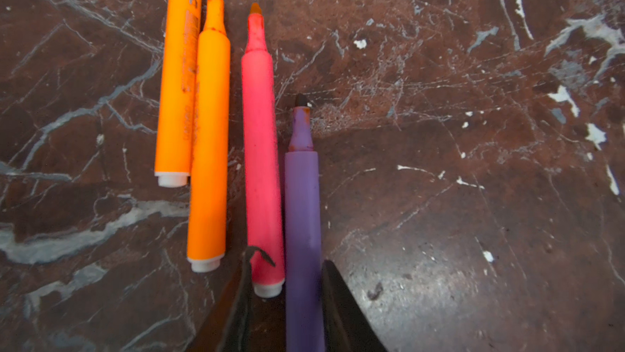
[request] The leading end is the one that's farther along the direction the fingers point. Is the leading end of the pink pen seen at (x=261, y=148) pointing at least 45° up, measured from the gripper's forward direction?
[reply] Yes
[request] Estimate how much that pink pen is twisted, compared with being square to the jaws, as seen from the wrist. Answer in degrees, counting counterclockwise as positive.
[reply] 4
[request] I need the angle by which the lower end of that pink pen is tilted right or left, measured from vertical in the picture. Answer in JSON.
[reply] {"direction": "right", "degrees": 3}
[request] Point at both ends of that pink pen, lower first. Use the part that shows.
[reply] (x=268, y=297) and (x=254, y=3)
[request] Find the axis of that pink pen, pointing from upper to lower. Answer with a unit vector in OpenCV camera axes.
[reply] (0.08, 1.00, 0.00)
